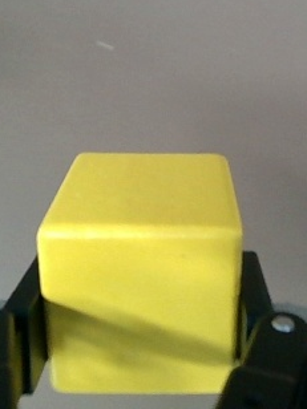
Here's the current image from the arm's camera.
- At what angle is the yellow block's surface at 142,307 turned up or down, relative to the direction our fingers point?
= 4 degrees down
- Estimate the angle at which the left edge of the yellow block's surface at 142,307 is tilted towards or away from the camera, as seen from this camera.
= 4 degrees away
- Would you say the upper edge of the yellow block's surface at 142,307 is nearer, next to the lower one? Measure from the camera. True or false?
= True
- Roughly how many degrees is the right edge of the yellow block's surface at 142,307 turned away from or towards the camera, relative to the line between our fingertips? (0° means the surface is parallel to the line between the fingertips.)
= 0 degrees
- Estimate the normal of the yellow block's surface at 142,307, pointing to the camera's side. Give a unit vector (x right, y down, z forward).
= (-0.04, 0.39, -0.92)
